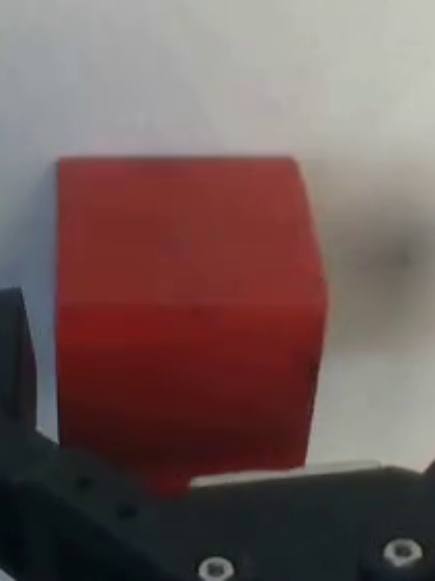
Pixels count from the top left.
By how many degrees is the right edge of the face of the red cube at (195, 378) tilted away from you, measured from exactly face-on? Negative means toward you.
7

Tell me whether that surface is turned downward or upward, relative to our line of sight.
Downward

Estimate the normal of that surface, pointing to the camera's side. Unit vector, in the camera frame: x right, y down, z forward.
[0.11, 0.57, -0.81]

